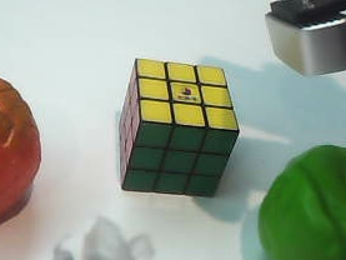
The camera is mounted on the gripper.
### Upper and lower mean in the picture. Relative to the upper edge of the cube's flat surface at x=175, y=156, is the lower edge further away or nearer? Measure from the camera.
Further away

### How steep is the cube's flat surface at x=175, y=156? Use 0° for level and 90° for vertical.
88°

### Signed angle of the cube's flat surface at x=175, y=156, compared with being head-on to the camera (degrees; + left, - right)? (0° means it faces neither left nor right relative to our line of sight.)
-10

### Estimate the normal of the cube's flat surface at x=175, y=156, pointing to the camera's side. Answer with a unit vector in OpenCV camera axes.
[0.12, 0.69, -0.71]

